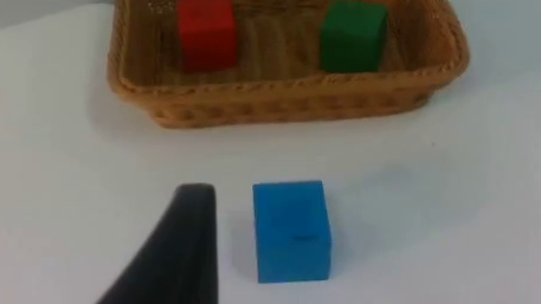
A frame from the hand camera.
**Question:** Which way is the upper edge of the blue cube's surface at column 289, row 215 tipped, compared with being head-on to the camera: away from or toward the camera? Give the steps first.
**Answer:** Normal (right, down, forward): x=-0.01, y=-0.66, z=-0.75
Result: away from the camera

